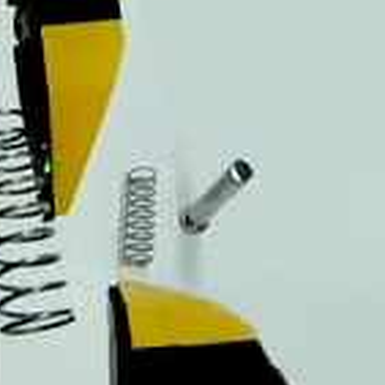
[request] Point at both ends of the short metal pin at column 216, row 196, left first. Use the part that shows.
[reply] column 182, row 229 and column 249, row 162
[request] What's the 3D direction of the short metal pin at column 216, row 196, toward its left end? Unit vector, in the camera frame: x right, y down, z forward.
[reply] [-0.39, 0.42, 0.82]
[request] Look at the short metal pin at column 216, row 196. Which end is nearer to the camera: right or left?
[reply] right
